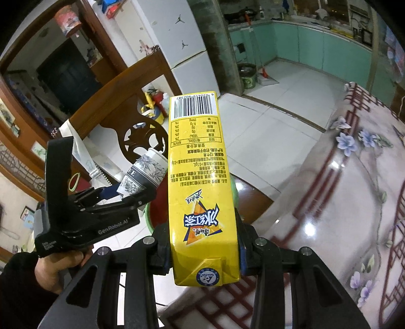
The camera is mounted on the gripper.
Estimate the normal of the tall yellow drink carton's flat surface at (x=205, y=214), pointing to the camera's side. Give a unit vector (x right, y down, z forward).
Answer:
x=-0.02, y=-0.35, z=-0.93
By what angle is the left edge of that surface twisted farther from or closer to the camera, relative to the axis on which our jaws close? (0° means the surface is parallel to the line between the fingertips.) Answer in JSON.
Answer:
{"direction": "farther", "degrees": 1}
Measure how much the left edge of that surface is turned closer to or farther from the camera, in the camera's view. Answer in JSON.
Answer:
{"direction": "none", "degrees": 0}
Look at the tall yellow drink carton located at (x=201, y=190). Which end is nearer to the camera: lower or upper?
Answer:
Lower
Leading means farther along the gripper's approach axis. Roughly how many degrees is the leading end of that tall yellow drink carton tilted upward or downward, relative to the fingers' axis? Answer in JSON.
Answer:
{"direction": "up", "degrees": 58}
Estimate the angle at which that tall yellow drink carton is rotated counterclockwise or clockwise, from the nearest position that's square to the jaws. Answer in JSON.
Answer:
{"direction": "CCW", "degrees": 5}
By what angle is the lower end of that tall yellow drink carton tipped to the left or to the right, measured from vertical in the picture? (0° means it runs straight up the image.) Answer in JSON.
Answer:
{"direction": "right", "degrees": 4}
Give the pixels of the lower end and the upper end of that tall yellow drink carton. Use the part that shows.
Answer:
(x=209, y=287) and (x=194, y=92)
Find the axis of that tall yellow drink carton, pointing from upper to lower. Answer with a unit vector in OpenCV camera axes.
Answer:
x=0.08, y=0.94, z=-0.34
